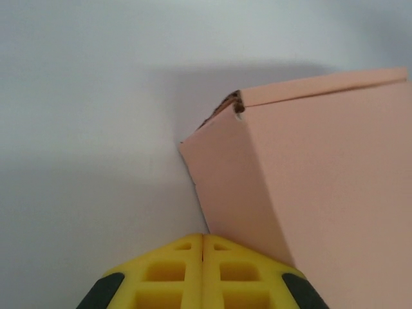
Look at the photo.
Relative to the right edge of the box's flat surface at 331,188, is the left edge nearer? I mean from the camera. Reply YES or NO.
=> YES
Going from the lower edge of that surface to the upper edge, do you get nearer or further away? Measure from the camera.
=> Further away.
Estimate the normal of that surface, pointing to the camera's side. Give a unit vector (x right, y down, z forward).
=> [0.42, -0.22, -0.88]
